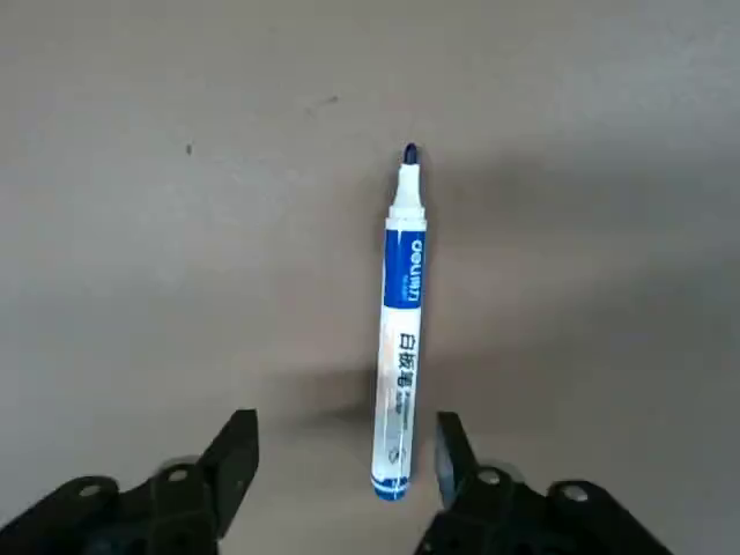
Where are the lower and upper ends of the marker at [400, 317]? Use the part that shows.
[388, 500] and [412, 143]
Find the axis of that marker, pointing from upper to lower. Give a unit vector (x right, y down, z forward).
x=-0.05, y=0.99, z=0.16
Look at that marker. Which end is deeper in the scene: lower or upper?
Lower.
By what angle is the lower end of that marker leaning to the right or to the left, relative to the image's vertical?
4 degrees left.
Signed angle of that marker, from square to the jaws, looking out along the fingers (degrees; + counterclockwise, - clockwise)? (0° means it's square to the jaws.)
-3
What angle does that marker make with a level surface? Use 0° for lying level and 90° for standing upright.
0 degrees.
